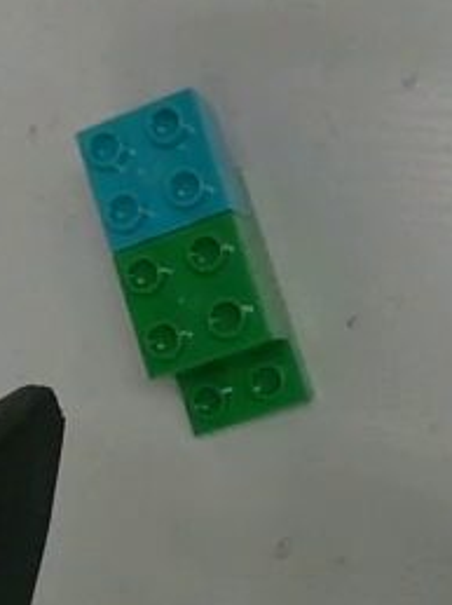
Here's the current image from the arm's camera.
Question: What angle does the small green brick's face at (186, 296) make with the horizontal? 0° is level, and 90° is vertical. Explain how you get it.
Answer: Normal (right, down, forward): [-0.24, -0.08, -0.97]
Up: [-0.27, -0.03, -0.96]
Result: 3 degrees.

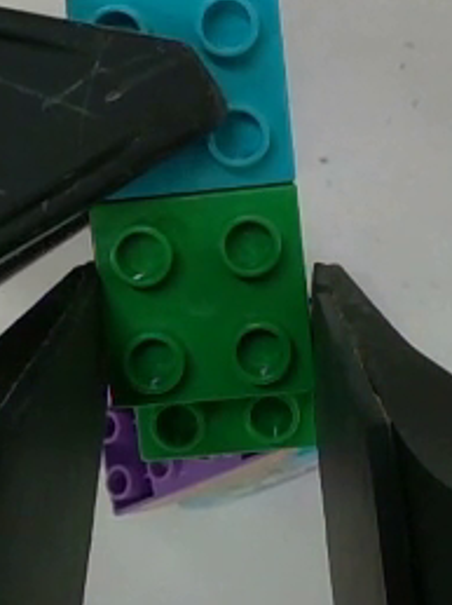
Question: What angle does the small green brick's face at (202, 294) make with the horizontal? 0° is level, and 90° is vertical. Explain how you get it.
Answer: Normal (right, down, forward): [-0.03, 0.24, -0.97]
Up: [-0.57, -0.11, -0.81]
Result: 39 degrees.

